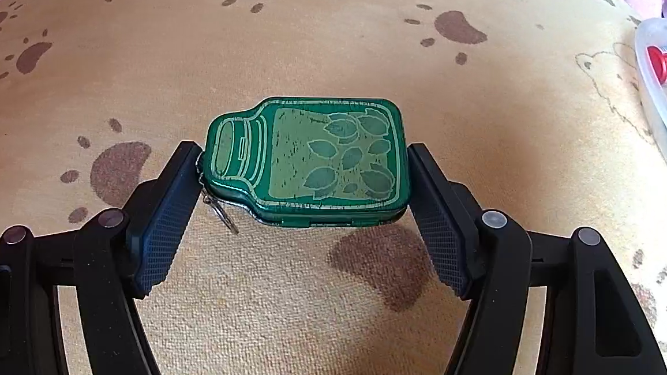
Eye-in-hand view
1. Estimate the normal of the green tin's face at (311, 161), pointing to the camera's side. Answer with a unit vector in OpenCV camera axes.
x=0.09, y=-0.32, z=-0.94
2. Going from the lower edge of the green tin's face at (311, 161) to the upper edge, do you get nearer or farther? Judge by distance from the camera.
farther
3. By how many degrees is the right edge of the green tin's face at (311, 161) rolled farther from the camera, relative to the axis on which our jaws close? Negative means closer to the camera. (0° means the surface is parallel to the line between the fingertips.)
0
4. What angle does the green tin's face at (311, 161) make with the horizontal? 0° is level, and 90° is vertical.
10 degrees
